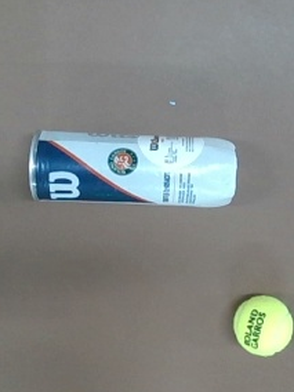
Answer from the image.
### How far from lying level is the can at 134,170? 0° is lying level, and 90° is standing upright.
1°

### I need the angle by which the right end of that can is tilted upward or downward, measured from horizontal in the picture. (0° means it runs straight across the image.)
3° down

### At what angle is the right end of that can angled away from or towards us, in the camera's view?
2° towards

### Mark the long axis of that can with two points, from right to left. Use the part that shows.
236,176 and 29,164

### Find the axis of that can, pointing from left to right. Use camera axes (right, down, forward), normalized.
(1.00, 0.05, 0.00)

